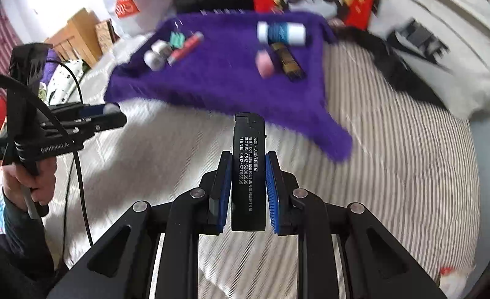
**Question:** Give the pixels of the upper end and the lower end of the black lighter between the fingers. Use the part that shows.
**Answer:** (x=250, y=112) and (x=247, y=231)

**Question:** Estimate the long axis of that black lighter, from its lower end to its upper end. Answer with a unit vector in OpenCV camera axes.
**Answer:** (0.03, -0.96, 0.27)

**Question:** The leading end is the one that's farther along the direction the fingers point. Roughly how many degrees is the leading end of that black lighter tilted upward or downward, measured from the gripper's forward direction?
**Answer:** 47° up

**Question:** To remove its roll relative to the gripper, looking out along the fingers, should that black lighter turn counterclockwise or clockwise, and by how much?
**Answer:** turn it 2° CCW

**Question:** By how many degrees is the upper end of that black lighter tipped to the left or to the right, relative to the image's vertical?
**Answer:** 1° right

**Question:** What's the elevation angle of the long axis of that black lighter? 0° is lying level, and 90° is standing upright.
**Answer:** 9°

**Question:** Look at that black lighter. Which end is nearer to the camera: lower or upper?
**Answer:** lower

